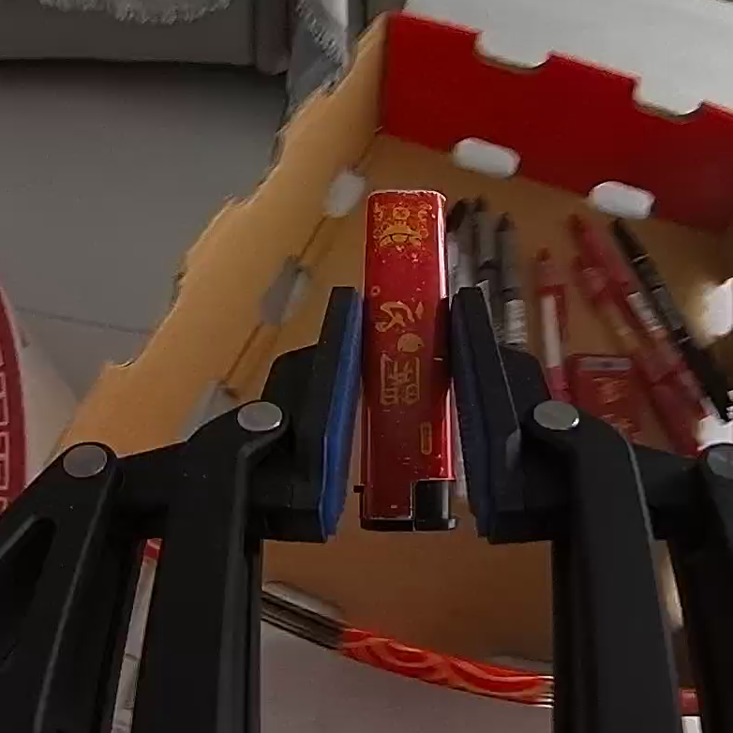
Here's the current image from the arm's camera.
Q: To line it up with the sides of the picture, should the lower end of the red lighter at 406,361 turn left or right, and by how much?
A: 0 degrees.
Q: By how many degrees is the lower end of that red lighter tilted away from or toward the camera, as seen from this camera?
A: 13 degrees toward the camera.
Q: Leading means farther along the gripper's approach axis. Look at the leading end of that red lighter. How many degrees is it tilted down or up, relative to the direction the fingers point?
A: 43 degrees up.
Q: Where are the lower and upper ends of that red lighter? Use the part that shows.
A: 405,530 and 406,190
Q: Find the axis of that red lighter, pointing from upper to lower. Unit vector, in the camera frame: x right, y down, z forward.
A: (-0.03, 0.98, -0.19)
